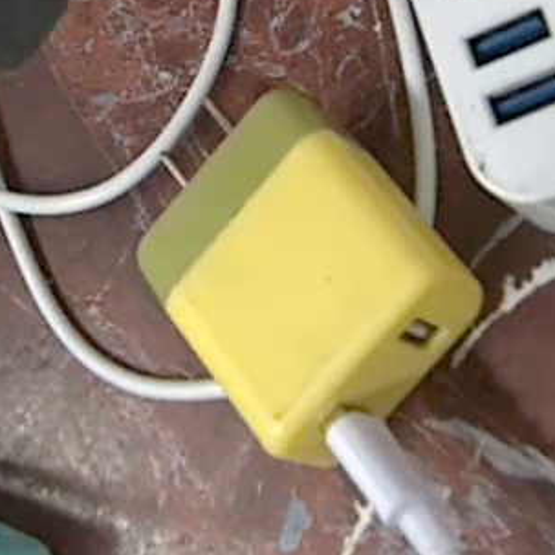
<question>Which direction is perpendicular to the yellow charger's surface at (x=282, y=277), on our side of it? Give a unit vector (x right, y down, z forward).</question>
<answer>x=-0.44, y=-0.14, z=-0.89</answer>
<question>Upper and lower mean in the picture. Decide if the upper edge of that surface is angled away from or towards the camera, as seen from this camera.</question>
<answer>Away</answer>
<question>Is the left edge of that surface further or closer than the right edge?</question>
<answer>Further</answer>
